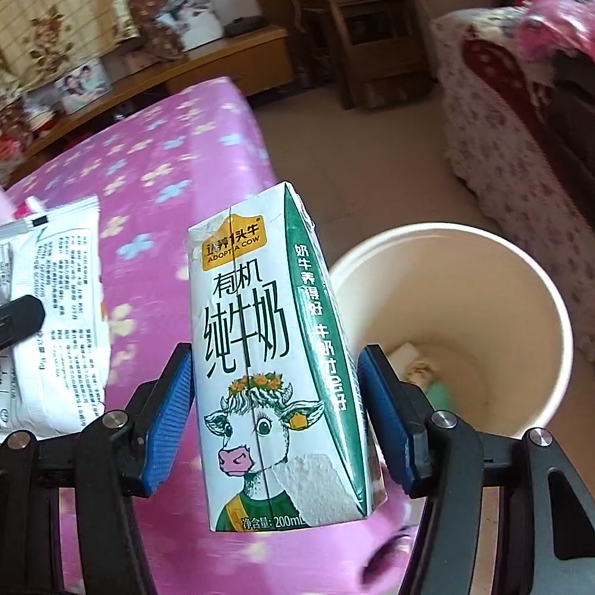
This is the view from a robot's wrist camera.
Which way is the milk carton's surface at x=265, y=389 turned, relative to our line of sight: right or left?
Left.

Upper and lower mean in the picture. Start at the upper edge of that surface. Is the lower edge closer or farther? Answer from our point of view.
Closer.

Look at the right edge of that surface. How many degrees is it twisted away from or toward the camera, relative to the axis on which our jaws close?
Toward the camera by 25°.

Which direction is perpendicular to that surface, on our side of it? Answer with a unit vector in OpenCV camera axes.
(-0.35, -0.40, -0.85)

